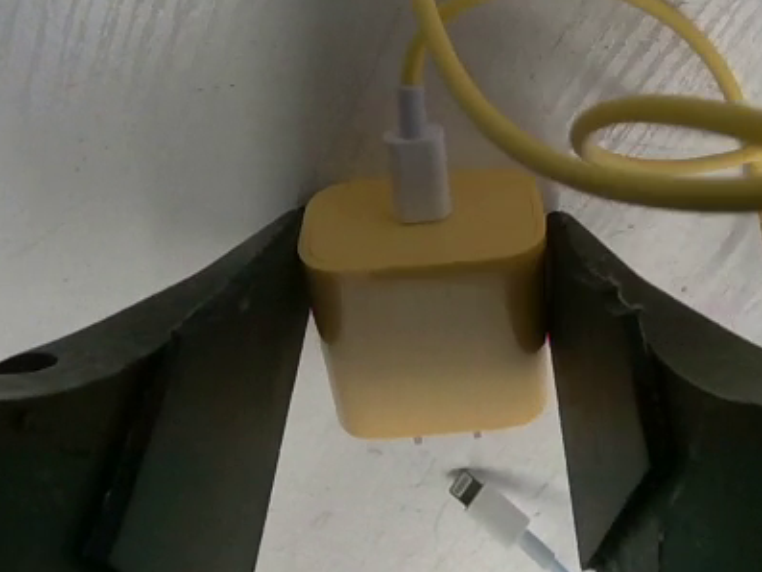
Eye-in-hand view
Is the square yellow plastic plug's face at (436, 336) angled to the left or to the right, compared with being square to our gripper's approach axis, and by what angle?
To the right by 2°
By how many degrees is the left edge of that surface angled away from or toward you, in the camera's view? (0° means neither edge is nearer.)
0°
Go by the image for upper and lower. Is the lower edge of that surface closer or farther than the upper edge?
Farther
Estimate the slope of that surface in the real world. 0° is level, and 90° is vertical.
2°
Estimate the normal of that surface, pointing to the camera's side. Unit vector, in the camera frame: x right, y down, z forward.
[-0.06, 0.63, -0.77]
